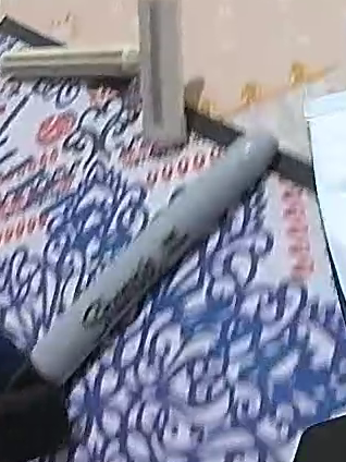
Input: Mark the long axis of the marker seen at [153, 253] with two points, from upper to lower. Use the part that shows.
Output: [272, 136] and [39, 375]
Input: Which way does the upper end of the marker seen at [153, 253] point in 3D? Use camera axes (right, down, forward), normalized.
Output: (0.72, -0.70, 0.01)
